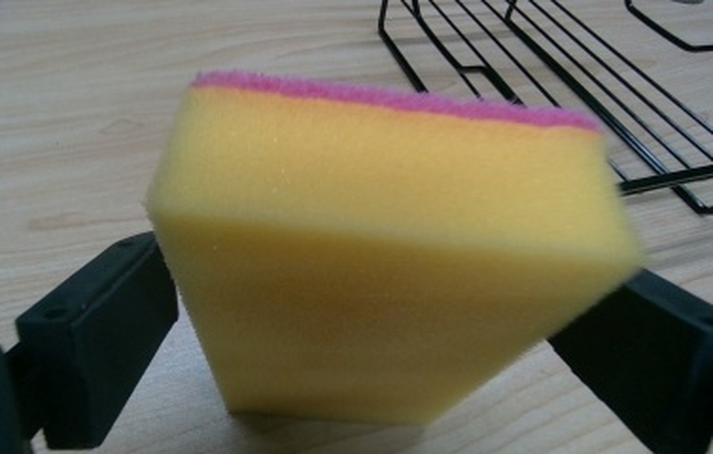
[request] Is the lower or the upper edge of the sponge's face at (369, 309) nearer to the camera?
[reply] the upper edge
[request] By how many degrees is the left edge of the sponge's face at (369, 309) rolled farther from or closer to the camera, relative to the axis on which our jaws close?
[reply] 3 degrees farther from the camera
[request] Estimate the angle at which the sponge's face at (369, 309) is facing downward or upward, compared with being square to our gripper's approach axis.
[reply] 35 degrees downward
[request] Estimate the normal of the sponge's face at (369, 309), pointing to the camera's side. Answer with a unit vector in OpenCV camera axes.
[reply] (0.01, 0.79, -0.62)
